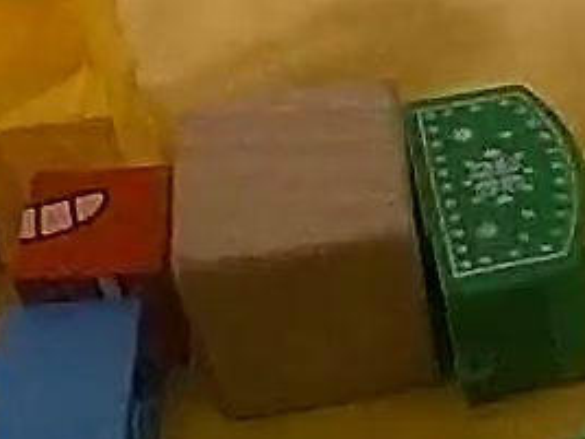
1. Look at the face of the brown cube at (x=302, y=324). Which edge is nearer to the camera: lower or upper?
The upper edge
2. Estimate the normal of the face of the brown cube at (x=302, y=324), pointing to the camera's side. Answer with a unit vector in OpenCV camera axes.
(0.00, 0.60, -0.80)
